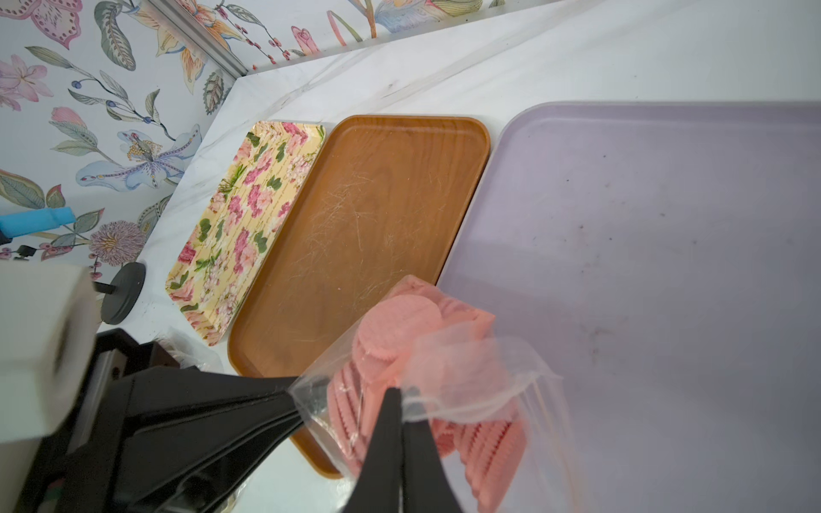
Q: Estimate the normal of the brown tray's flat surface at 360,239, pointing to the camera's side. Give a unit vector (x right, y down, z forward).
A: (-0.45, -0.34, -0.82)
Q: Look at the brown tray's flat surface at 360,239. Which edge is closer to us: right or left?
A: Right
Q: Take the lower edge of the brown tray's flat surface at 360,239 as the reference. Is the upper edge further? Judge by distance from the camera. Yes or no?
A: Yes
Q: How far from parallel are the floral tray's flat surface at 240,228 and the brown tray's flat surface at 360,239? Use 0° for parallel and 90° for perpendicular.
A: 0 deg
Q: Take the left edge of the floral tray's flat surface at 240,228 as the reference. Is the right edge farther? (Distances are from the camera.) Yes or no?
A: No
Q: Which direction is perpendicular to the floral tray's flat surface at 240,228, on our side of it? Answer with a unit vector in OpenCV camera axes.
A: (-0.46, -0.33, -0.83)
